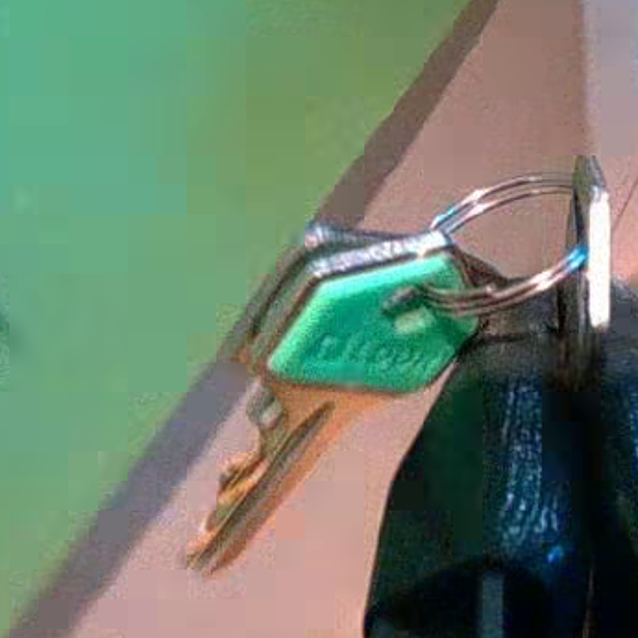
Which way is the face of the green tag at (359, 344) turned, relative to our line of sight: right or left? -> Right.
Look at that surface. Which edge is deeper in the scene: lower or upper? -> Lower.
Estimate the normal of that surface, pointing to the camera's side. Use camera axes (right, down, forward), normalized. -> x=0.13, y=0.58, z=-0.81
